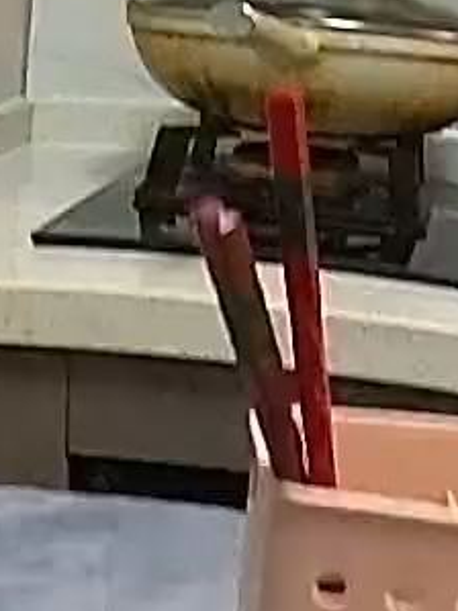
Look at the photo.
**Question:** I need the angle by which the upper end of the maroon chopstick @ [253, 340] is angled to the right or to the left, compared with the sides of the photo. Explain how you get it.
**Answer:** Ends: upper [209, 195]; lower [297, 485]
Result: To the left by 17°

